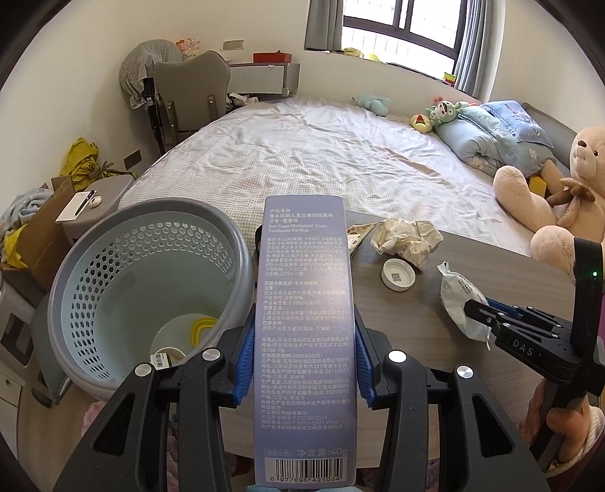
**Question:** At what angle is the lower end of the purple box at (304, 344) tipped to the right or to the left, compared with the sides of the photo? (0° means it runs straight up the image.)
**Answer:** 2 degrees left

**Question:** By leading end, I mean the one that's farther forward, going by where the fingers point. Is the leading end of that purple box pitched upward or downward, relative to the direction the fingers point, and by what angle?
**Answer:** 49 degrees up

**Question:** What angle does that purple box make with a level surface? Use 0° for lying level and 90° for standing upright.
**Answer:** 15 degrees

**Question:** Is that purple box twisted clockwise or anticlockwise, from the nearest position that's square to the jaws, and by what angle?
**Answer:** 3 degrees clockwise

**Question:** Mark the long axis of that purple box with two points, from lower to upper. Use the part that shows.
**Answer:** (299, 489) and (309, 195)

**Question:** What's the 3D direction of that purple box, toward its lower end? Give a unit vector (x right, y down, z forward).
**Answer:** x=-0.04, y=0.87, z=-0.48

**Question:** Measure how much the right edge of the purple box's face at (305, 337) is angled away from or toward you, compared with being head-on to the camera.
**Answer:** 1 degree away

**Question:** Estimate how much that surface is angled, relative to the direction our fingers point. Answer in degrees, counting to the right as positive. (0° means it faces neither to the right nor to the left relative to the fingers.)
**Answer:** 0

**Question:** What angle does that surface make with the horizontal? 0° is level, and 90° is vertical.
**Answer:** 16 degrees

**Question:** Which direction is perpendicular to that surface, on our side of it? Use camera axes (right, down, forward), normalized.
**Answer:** x=0.00, y=-0.48, z=-0.88

